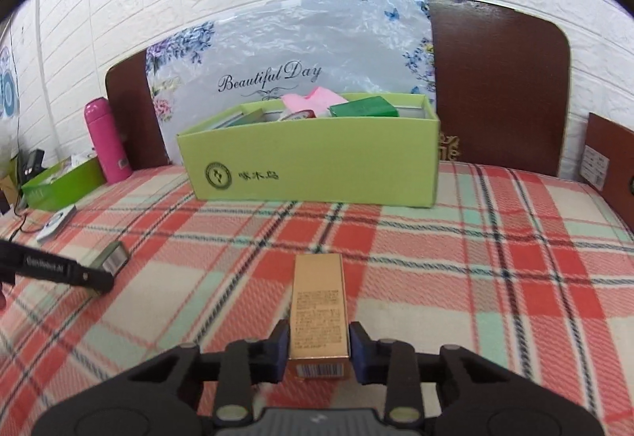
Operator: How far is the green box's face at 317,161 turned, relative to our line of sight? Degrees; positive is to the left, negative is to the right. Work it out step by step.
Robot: Normal (right, down, forward): (-0.27, 0.55, -0.79)
Result: 17
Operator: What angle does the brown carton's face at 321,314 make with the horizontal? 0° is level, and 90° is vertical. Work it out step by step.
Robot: Normal (right, down, forward): (-0.10, -0.80, -0.60)
Up: (-0.10, -0.85, -0.52)
Result: 5 deg
